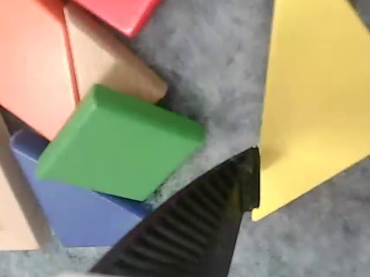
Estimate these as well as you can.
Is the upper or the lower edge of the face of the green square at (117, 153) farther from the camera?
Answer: Lower
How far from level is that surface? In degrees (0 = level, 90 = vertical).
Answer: 21 deg
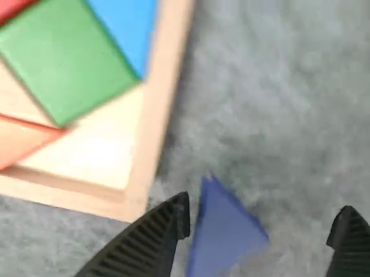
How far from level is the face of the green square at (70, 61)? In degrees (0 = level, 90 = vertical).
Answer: 1 deg
